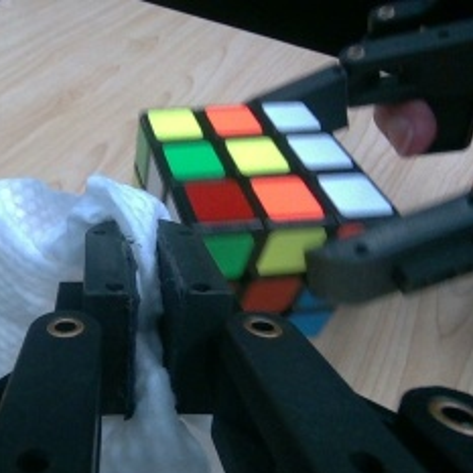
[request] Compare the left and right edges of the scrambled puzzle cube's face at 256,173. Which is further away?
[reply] Right
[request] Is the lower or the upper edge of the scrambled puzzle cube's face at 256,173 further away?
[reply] Upper
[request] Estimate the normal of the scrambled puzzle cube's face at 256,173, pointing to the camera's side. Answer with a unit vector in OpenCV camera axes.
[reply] x=0.22, y=-0.68, z=-0.70
